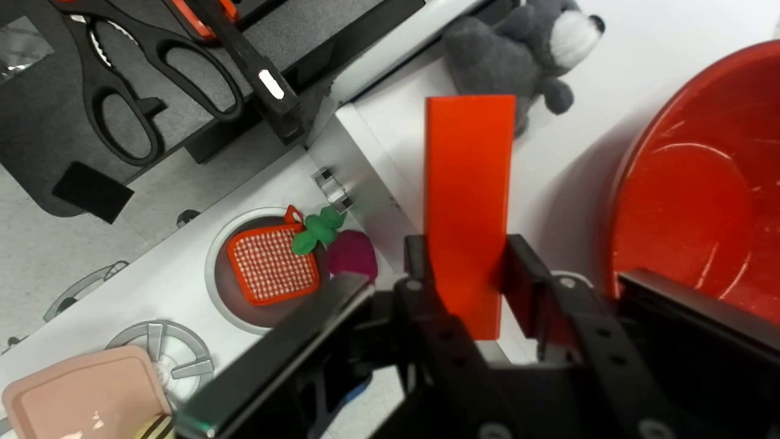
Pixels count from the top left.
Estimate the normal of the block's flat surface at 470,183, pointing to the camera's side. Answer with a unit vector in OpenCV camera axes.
x=0.03, y=0.28, z=-0.96
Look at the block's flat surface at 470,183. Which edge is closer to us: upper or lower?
upper
